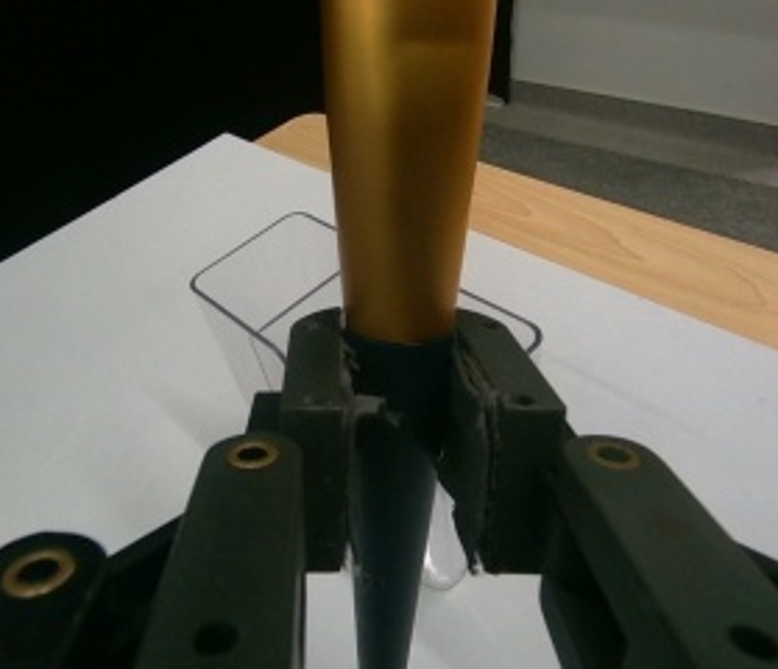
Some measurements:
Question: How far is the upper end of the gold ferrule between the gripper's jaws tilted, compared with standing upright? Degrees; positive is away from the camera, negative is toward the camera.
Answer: 11

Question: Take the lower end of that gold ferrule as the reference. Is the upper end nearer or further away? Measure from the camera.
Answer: nearer

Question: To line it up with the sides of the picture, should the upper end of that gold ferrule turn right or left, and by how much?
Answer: turn it 2 degrees left

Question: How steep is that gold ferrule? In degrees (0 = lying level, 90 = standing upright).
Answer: 76 degrees

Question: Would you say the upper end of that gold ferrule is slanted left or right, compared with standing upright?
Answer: right

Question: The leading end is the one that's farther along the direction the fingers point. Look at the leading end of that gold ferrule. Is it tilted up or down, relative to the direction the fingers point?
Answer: down

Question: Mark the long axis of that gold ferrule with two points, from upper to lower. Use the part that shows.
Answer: x=412, y=1 and x=398, y=342

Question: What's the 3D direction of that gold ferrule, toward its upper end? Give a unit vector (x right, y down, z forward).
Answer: x=0.03, y=-0.83, z=-0.56

